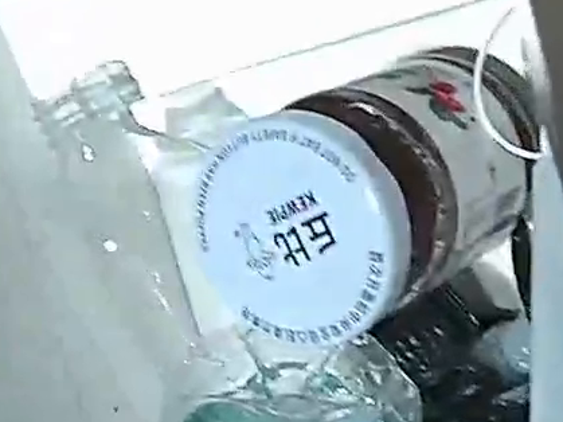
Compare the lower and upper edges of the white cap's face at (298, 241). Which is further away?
lower
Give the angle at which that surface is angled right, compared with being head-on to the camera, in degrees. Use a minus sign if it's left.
-35
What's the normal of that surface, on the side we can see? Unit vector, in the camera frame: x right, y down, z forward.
x=-0.56, y=0.26, z=-0.79
